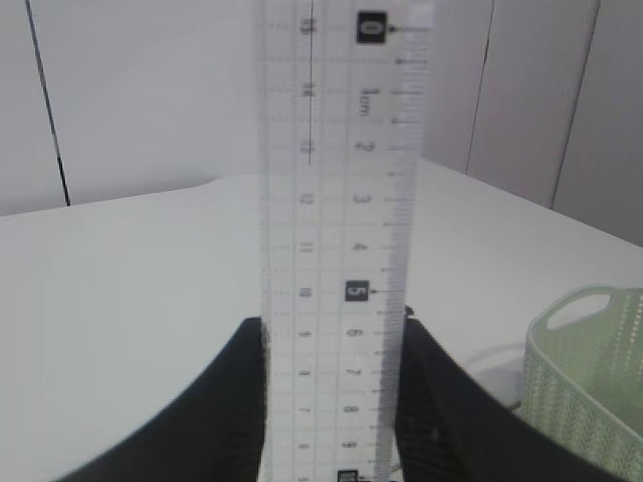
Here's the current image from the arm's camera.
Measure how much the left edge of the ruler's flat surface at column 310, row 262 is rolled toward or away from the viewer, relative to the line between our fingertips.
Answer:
Away by 4°
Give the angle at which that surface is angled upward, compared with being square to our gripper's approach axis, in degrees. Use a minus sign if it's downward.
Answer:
0
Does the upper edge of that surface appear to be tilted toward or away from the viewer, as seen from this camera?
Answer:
Toward
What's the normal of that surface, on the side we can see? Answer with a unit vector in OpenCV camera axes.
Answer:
(-0.08, 0.39, -0.92)
